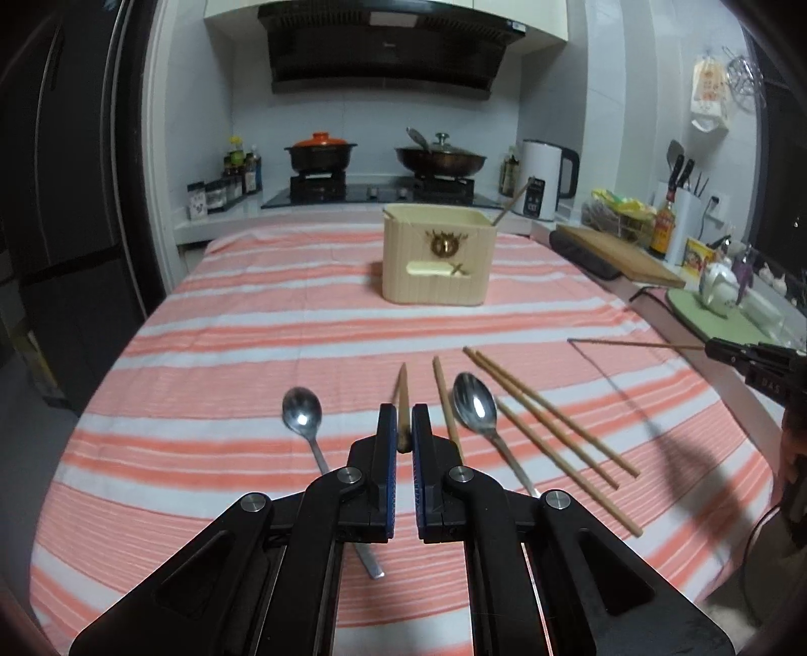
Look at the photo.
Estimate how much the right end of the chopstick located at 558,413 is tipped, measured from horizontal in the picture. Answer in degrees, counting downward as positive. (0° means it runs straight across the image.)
37
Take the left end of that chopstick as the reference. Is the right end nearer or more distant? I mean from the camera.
nearer
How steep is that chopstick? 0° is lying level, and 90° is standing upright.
0 deg
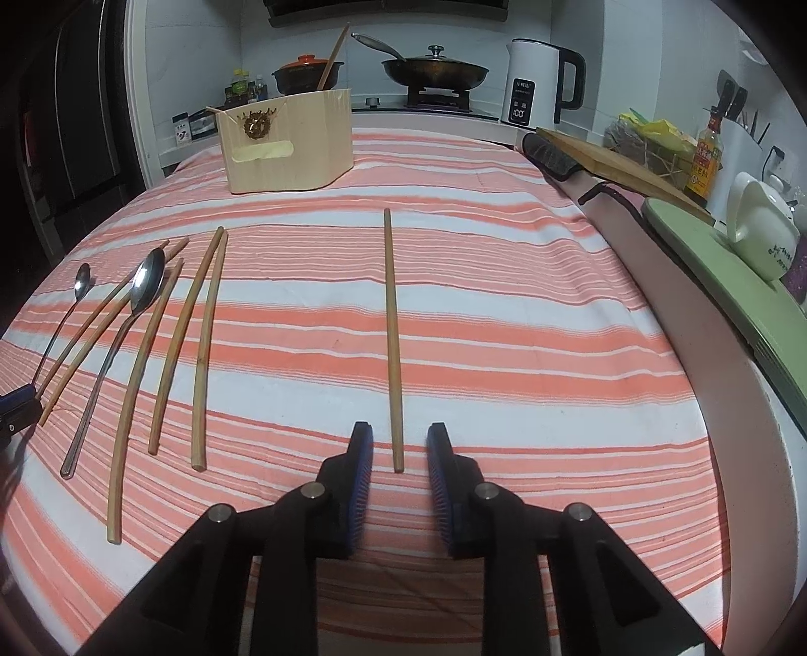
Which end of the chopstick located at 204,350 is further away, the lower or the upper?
the upper end
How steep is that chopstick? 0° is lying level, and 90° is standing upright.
0 deg
